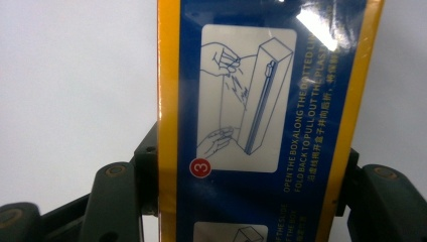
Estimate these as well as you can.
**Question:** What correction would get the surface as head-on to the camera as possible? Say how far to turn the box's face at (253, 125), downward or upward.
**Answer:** turn it upward by 15 deg

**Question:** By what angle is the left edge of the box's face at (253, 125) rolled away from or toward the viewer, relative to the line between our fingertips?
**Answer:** away from the viewer by 2 deg

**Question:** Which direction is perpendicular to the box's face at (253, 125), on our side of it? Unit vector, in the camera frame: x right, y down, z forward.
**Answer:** [-0.02, 0.24, -0.97]

